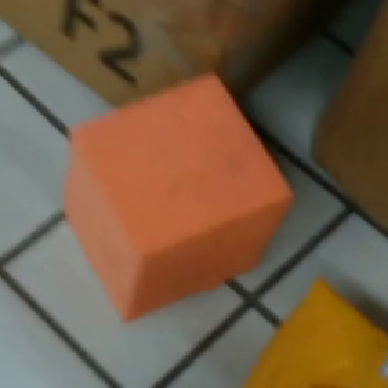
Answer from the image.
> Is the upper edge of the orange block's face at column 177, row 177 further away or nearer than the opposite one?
further away
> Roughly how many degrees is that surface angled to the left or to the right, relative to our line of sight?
9 degrees right
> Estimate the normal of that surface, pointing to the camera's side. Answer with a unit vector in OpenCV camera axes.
[0.15, -0.50, -0.85]
